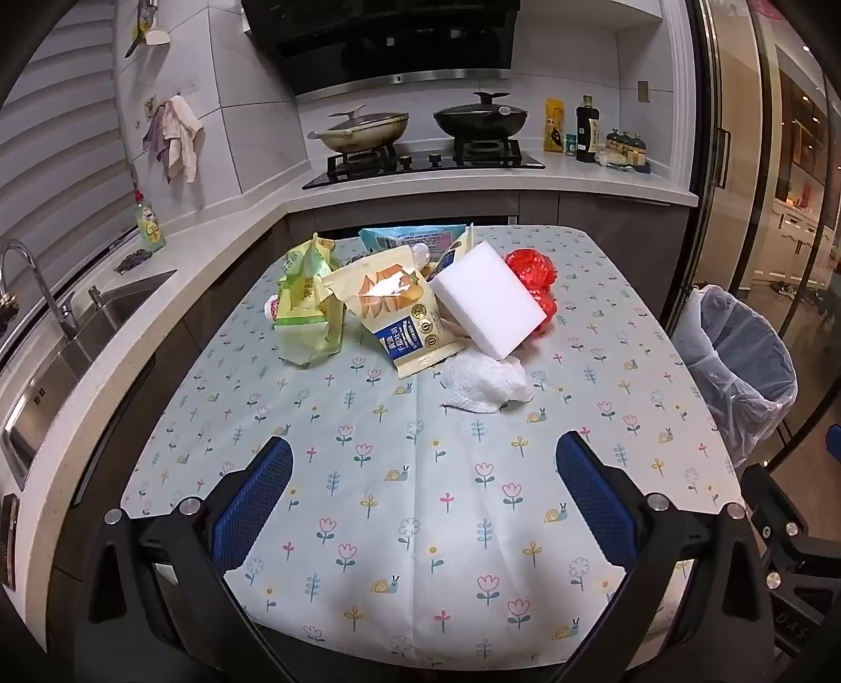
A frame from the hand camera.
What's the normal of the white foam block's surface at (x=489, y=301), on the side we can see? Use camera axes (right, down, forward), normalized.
(0.15, -0.10, -0.98)
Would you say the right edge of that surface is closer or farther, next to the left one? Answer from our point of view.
farther
